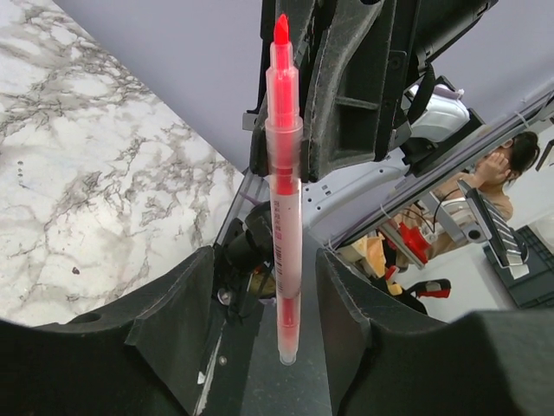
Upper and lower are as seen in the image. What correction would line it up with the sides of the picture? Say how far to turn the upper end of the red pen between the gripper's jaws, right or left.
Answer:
turn it 2 deg right
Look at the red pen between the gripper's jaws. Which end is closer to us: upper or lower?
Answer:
upper
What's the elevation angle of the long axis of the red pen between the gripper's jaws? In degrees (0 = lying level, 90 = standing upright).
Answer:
44 deg
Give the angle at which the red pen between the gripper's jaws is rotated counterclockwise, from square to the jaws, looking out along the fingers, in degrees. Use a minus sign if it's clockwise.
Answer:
2
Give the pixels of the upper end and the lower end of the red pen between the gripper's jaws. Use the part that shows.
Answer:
(280, 15) and (291, 364)
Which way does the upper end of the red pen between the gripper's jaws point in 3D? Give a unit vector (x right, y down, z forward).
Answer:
x=-0.04, y=-0.80, z=-0.59
